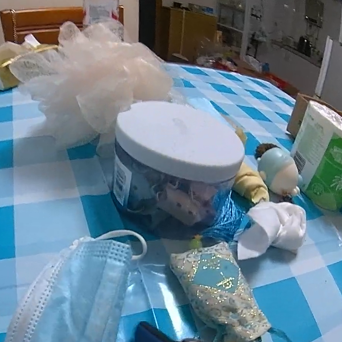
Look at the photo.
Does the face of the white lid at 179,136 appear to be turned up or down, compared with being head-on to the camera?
up
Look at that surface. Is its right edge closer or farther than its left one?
farther
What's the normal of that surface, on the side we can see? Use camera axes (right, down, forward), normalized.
(0.23, -0.80, -0.55)
